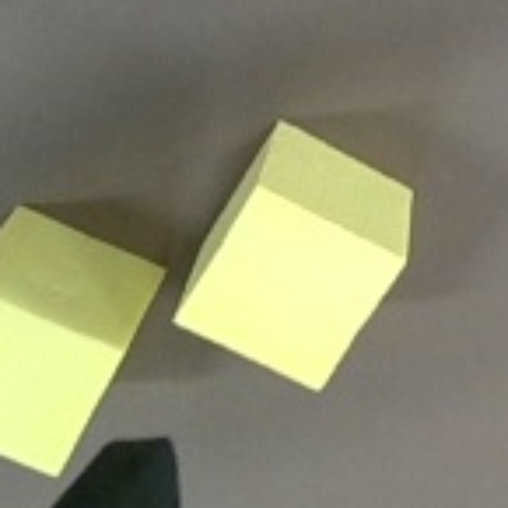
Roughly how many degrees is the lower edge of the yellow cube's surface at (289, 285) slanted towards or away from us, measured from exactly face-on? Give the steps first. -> Normal (right, down, forward): [-0.15, 0.46, -0.88]
Result: away from us by 29 degrees
